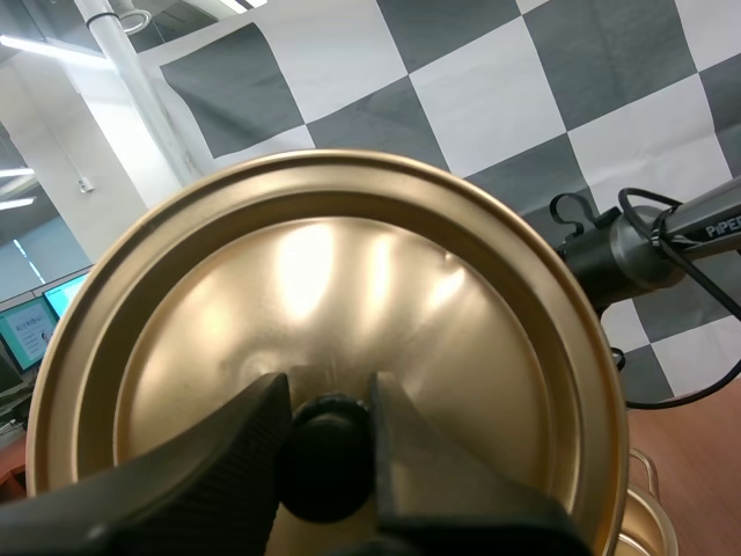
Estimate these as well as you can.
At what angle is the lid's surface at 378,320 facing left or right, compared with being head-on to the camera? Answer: 0 degrees.
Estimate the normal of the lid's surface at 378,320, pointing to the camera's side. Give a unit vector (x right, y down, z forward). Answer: (-0.02, -0.14, -0.99)
